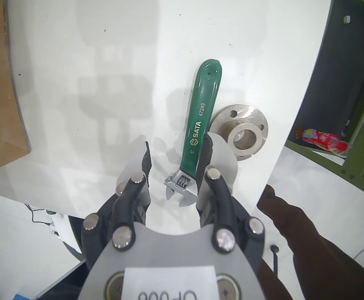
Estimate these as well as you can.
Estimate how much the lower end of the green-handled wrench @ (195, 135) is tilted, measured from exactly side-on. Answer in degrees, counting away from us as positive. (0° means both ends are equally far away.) 24
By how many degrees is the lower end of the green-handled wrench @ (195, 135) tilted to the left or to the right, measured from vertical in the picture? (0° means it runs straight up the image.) to the left by 14 degrees
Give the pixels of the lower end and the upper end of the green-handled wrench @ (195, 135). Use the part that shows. (177, 205) and (213, 59)
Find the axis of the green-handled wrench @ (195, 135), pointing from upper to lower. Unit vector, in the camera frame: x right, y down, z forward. x=-0.19, y=0.88, z=0.43
